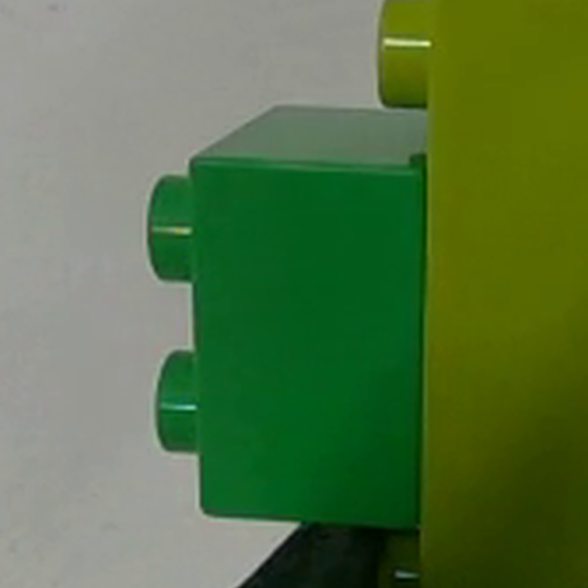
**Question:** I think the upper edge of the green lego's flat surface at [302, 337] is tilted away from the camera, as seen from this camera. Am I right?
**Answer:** no

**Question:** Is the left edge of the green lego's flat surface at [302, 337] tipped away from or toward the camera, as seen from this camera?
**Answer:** away

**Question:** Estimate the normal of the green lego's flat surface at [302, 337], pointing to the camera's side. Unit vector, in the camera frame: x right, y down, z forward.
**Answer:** (-0.24, 0.19, -0.95)

